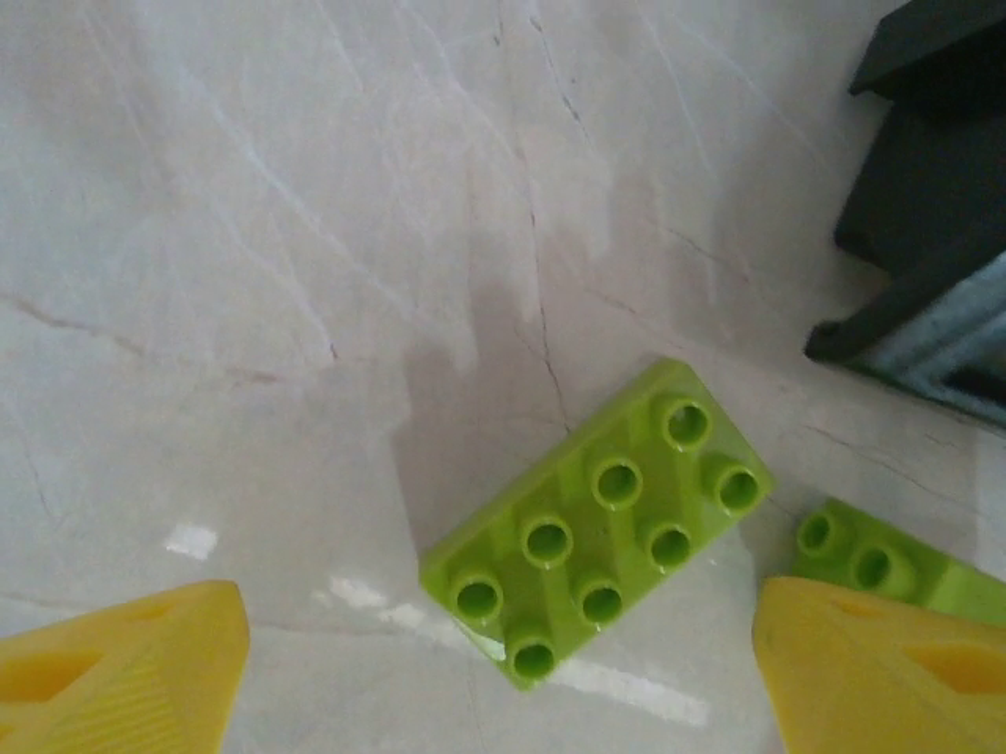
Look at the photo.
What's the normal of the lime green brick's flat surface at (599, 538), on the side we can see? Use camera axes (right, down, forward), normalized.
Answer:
(0.07, 0.06, -1.00)
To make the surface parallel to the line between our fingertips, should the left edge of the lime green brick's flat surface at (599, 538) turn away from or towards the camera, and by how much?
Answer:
turn it 3° away from the camera
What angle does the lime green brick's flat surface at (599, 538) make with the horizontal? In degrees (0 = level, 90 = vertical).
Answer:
5°
